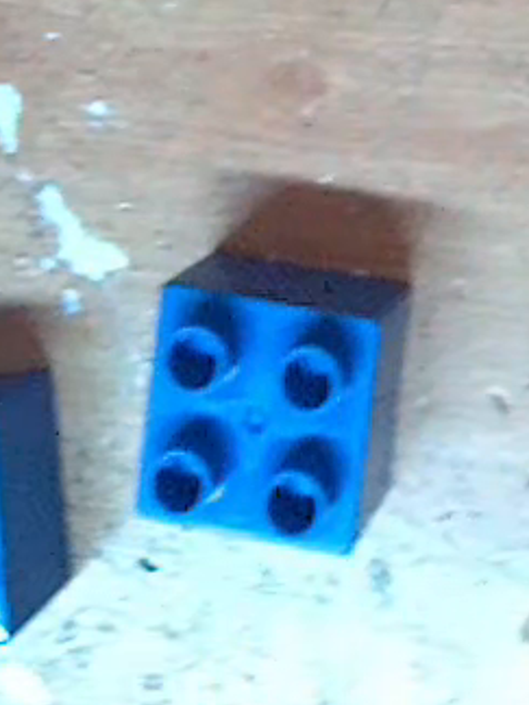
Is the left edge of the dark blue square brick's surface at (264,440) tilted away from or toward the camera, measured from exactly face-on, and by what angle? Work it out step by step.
Normal (right, down, forward): x=-0.30, y=0.25, z=-0.92
Result: 18 degrees away
